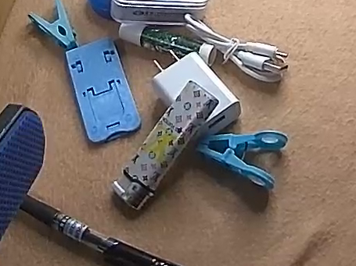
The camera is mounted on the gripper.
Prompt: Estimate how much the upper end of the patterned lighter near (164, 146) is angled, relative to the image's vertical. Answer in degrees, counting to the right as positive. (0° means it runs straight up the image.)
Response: 37

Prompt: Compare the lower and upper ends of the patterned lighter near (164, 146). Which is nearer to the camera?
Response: The upper end.

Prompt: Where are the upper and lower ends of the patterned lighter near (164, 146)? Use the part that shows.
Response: (206, 90) and (122, 200)

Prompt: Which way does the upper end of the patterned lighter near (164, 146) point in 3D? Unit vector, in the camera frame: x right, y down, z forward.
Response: [0.59, -0.79, -0.19]

